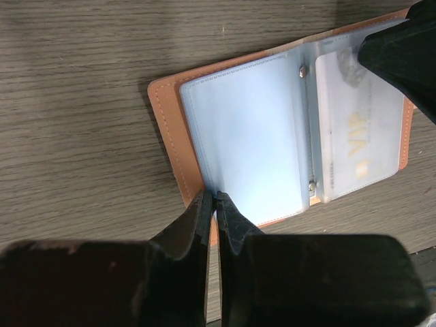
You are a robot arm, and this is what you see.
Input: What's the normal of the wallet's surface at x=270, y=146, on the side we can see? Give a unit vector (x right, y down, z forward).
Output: x=0.25, y=0.39, z=-0.89
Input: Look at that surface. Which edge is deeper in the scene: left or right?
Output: the right edge
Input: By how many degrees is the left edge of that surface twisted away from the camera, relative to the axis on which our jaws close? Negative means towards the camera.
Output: -14
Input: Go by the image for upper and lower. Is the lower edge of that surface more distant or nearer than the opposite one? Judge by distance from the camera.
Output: more distant
